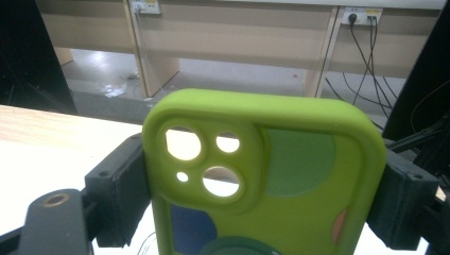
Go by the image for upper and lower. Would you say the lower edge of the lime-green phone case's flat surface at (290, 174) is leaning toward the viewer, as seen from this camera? No
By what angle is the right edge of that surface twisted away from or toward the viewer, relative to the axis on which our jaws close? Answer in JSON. {"direction": "toward", "degrees": 9}
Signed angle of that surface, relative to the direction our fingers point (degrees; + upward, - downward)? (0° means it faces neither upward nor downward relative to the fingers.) -3
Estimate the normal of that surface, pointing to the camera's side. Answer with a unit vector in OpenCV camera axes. (-0.16, 0.35, -0.92)
